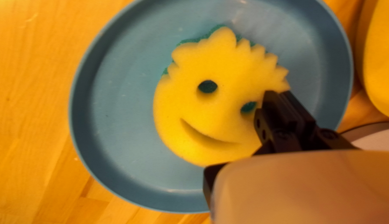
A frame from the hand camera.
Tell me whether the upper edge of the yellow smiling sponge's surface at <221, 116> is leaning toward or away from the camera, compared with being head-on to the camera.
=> toward
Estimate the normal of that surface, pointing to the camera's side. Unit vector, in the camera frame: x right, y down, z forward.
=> x=0.06, y=0.39, z=-0.92
